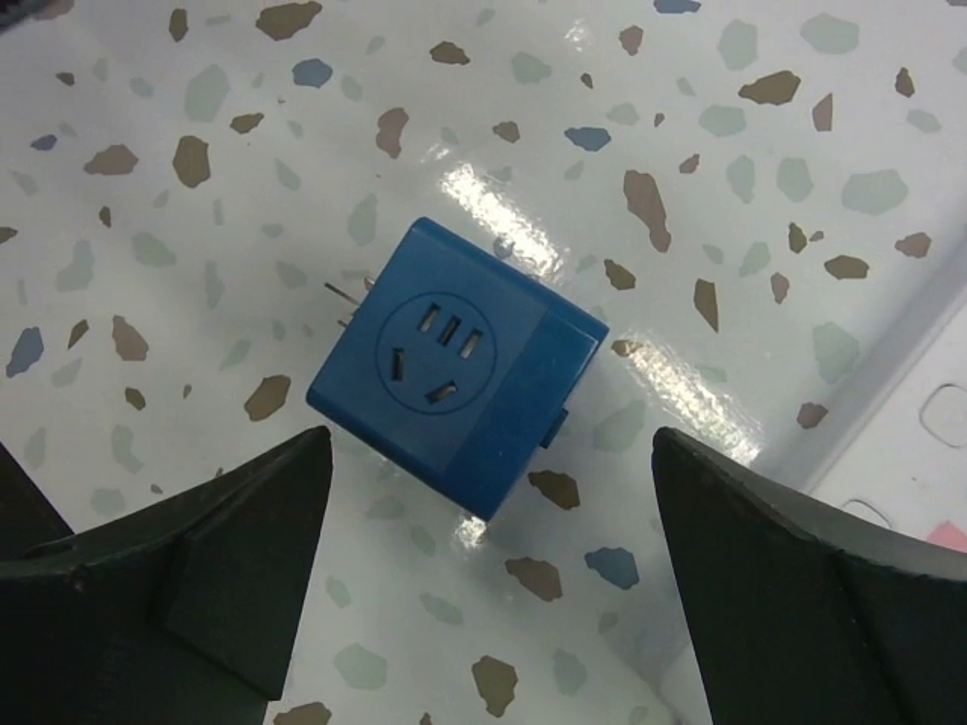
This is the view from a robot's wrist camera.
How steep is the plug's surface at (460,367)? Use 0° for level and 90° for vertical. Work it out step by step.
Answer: Normal (right, down, forward): (-0.13, -0.11, -0.99)
Up: (-0.13, -0.10, -0.99)
Result: 1°
